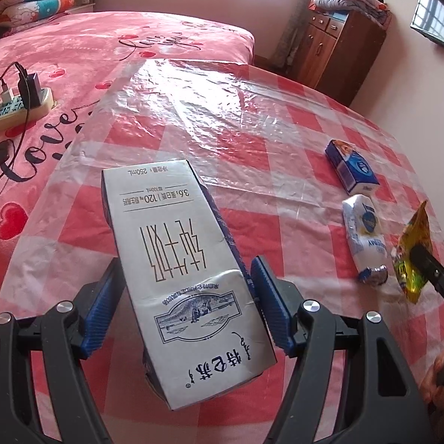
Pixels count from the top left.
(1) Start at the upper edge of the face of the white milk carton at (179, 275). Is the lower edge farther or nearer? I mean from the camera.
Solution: Nearer.
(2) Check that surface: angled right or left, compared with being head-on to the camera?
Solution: Right.
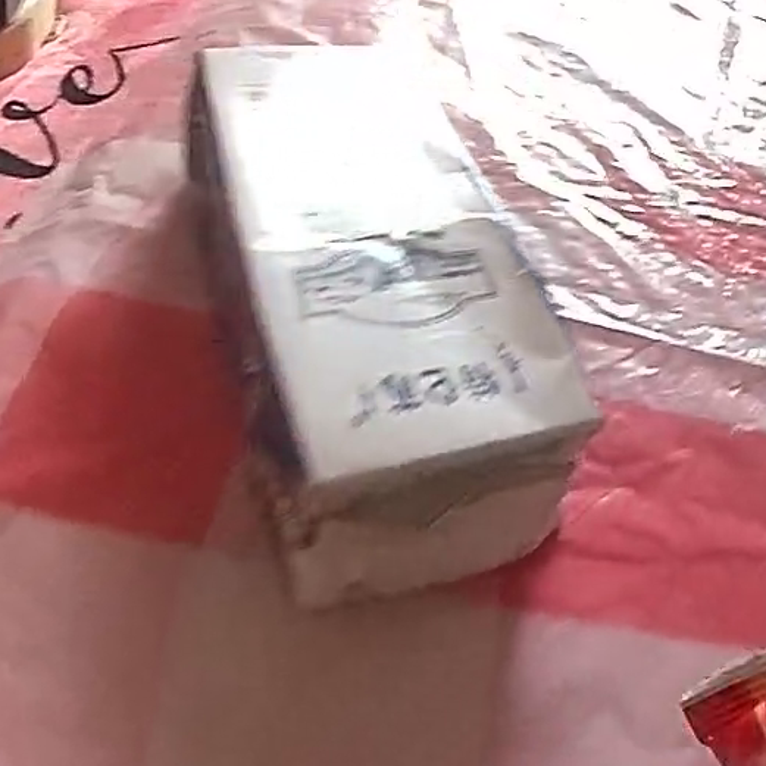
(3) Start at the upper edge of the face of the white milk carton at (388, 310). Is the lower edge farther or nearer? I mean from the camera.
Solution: Nearer.
